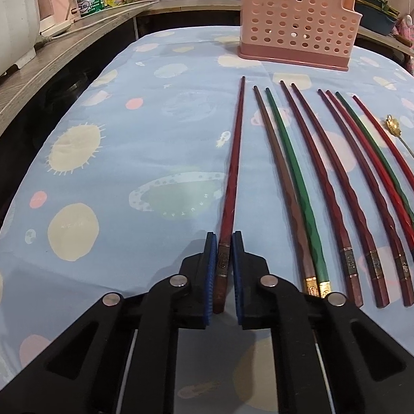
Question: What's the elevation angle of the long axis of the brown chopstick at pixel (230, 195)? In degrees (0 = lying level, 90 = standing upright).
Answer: 0 degrees

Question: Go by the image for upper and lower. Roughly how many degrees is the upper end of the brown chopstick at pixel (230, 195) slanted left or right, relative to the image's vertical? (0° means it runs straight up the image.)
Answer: right by 6 degrees

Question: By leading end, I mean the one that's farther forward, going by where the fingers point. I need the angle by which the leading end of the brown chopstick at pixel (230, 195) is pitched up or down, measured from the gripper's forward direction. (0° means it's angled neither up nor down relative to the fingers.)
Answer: up by 39 degrees

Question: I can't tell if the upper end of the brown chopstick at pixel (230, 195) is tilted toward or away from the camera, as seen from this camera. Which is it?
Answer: away from the camera

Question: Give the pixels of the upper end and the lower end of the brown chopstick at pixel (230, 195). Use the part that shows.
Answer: (243, 76) and (216, 313)

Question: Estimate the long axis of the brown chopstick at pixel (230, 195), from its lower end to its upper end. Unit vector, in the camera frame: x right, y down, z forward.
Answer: [0.15, -0.87, 0.48]

